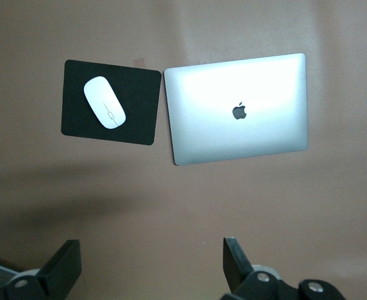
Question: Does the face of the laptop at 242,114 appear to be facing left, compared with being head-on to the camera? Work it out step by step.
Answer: Normal (right, down, forward): [0.08, 0.15, -0.99]
Result: no

